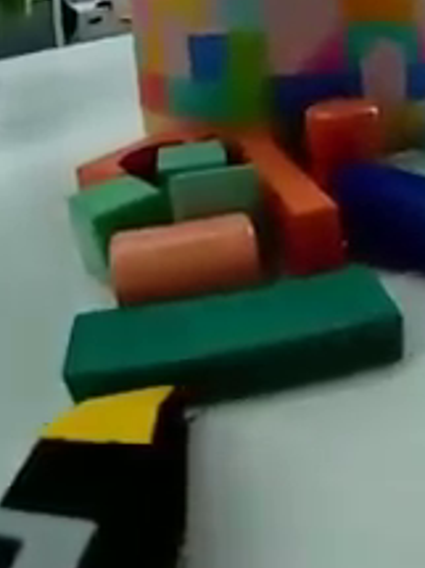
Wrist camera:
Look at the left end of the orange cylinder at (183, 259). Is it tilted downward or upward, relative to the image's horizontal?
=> downward
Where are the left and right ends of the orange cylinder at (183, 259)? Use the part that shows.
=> (110, 271) and (257, 246)
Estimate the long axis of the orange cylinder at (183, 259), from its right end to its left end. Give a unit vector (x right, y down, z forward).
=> [-0.98, 0.19, -0.02]
